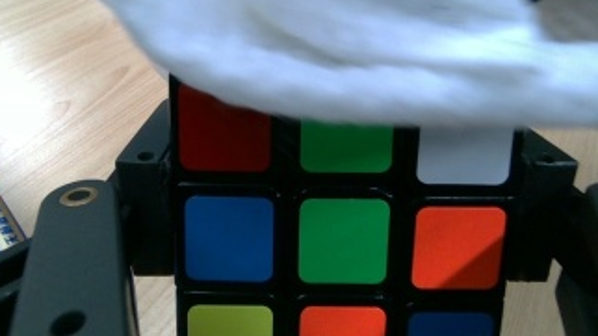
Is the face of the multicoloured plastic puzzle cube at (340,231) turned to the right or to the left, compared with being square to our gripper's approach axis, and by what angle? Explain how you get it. Normal (right, down, forward): (-0.01, 0.24, -0.97)
Fingers: (-0.04, -0.43, 0.90)
Result: 3° left.
